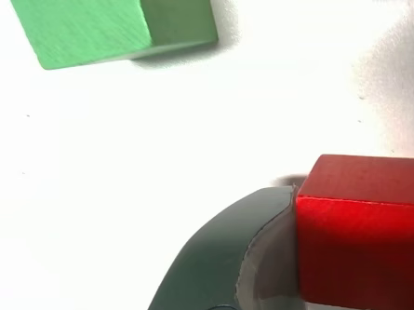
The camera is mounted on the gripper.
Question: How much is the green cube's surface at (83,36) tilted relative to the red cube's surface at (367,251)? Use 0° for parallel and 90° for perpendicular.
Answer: 3°

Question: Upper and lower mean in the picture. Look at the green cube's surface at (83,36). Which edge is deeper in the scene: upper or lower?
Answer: lower

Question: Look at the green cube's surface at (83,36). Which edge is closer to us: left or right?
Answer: right

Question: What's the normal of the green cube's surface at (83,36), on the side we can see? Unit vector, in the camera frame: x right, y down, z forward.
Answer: x=-0.47, y=0.31, z=-0.83

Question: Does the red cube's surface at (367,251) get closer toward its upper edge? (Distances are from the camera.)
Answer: yes

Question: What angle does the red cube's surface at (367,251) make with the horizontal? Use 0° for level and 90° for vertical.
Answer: 3°

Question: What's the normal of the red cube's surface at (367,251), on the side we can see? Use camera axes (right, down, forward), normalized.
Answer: x=-0.44, y=0.28, z=-0.85

